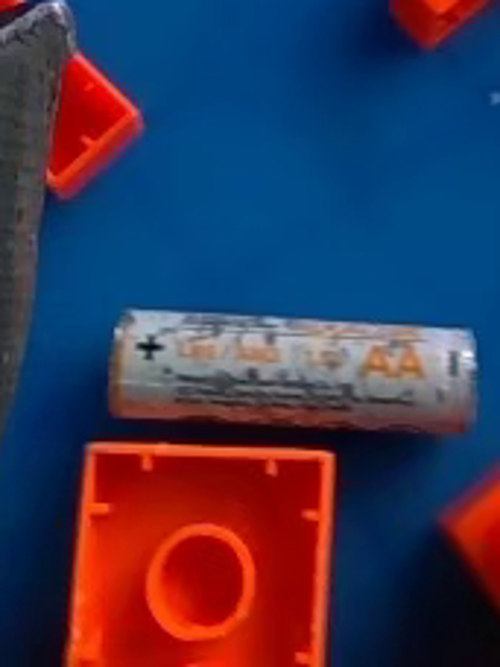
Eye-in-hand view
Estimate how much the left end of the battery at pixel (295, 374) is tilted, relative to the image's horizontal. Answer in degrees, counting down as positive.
-3
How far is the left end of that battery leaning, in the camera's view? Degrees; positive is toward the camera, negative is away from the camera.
5
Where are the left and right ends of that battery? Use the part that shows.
(111, 363) and (476, 384)
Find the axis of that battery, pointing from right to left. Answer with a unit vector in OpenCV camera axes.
x=-1.00, y=-0.07, z=-0.05
